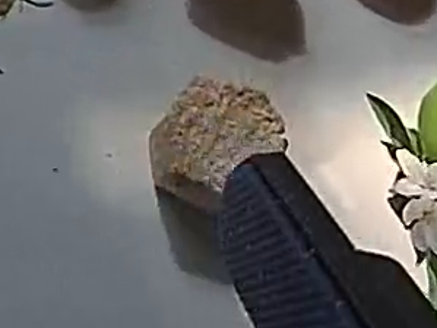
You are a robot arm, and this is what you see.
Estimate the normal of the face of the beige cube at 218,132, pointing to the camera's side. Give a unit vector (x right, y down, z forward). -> [0.25, -0.40, -0.88]
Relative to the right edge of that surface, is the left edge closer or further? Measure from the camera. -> Closer
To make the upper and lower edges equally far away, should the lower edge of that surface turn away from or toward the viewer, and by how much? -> Turn it 26 degrees away from the viewer
